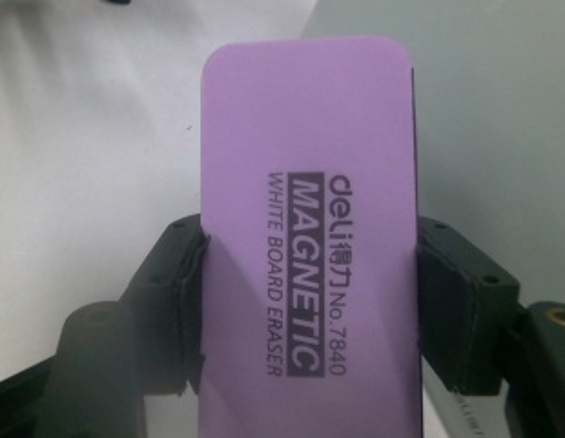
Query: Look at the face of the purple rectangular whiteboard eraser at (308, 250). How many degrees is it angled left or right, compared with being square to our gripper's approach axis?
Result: Left by 7°
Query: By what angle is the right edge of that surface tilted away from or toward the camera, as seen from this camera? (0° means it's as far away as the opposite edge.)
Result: Toward the camera by 1°
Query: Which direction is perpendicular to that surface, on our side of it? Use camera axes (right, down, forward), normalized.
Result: [-0.08, -0.05, -1.00]
